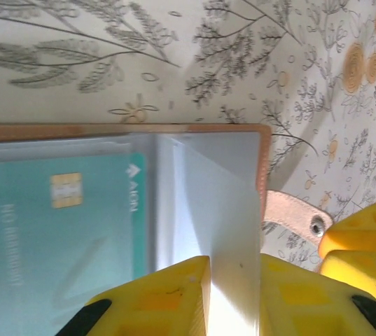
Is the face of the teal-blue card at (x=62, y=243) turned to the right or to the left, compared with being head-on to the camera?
To the right.
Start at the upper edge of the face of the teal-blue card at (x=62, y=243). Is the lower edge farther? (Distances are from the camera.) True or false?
True.
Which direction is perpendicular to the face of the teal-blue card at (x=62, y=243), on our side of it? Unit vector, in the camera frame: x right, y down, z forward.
(0.55, 0.24, -0.80)
